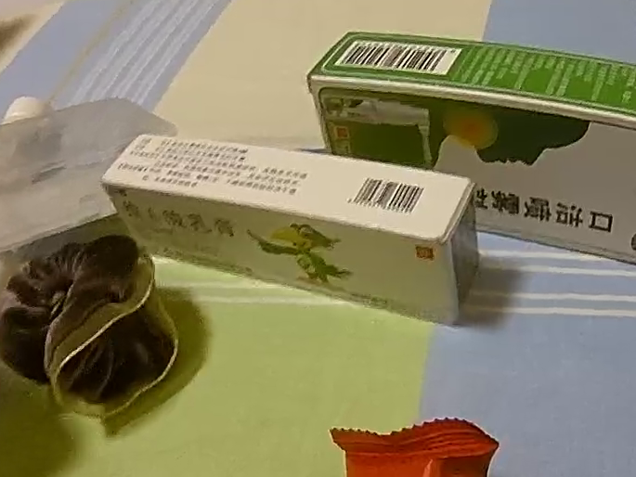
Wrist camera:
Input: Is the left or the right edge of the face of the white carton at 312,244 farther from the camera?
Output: The left edge.
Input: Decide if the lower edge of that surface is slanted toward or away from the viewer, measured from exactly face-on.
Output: Away from the viewer.
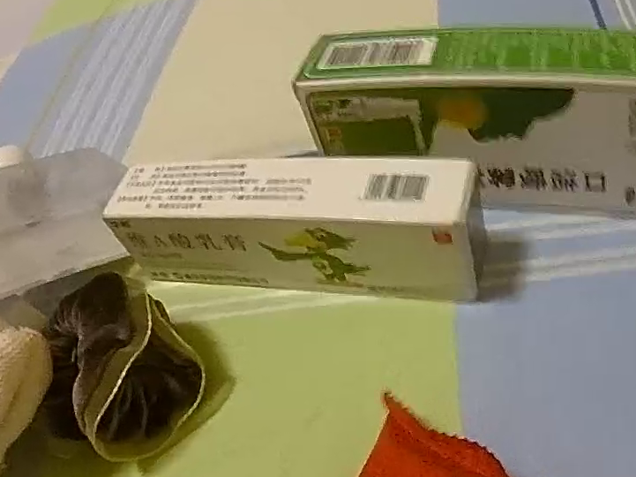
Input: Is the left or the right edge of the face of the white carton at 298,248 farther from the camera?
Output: The left edge.
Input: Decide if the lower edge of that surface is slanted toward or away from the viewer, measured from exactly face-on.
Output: Away from the viewer.
